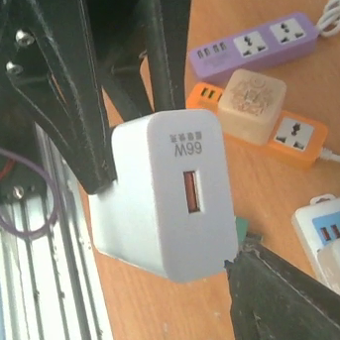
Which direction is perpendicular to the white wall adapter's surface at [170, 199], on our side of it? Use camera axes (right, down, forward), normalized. [0.54, -0.04, -0.84]
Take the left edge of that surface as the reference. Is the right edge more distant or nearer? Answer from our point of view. more distant
